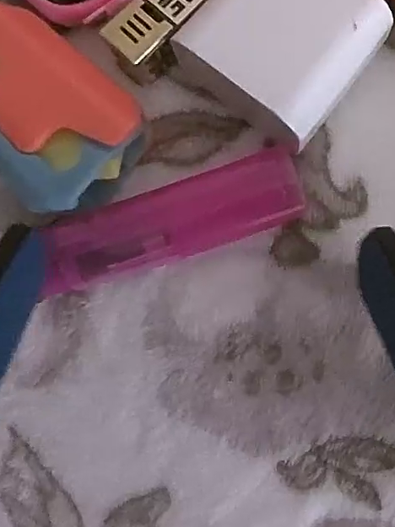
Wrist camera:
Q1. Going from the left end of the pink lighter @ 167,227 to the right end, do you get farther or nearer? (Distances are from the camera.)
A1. Nearer.

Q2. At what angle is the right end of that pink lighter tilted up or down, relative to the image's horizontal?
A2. 18° up.

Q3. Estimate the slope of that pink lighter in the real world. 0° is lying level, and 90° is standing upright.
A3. 2°.

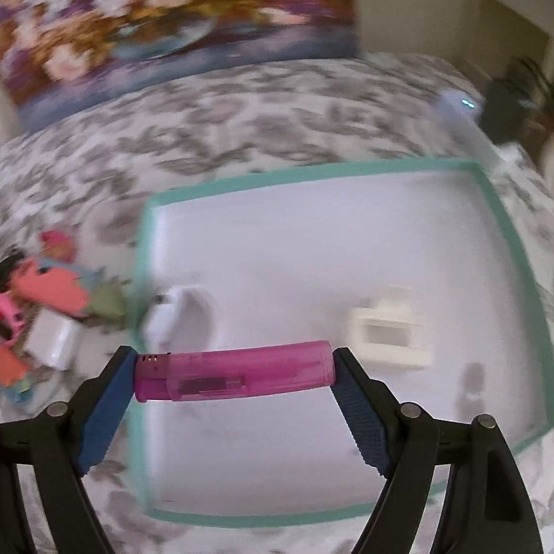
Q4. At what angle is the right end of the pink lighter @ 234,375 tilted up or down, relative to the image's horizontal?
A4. 5° up.

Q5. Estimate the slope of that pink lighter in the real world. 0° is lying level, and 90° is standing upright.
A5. 10°.

